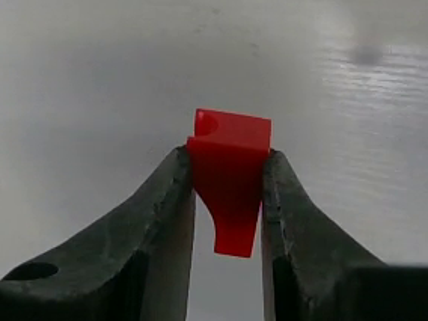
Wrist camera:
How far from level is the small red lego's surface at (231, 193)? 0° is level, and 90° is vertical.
22°
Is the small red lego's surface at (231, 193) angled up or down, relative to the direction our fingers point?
up
